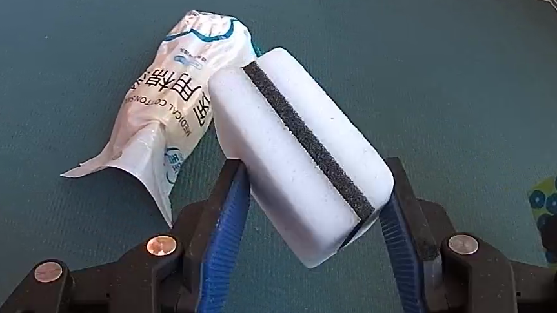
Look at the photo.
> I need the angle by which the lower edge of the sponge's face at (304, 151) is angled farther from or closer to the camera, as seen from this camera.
Closer by 22°.
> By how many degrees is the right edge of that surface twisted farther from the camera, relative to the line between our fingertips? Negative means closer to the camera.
2
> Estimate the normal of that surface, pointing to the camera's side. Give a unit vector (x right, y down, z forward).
[-0.04, -0.36, -0.93]
